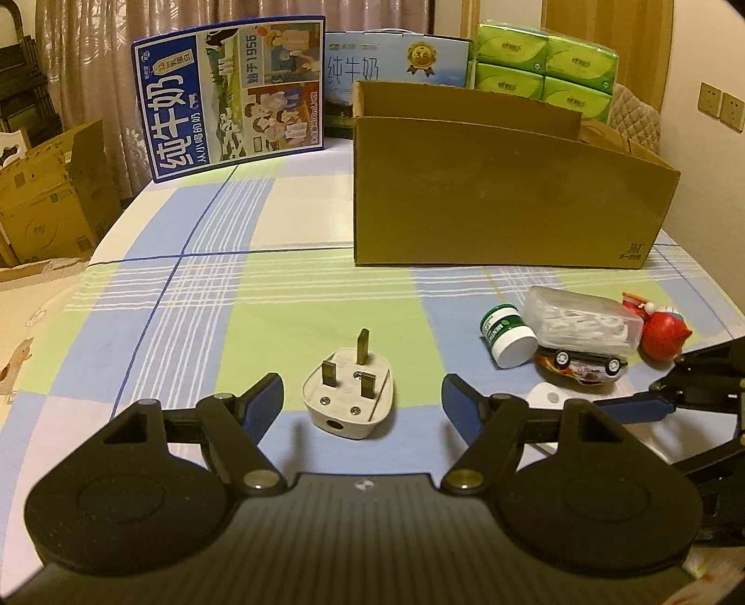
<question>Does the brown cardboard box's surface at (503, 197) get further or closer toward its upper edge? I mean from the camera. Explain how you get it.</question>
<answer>Normal (right, down, forward): [0.05, 0.70, -0.71]
Result: Closer.</answer>
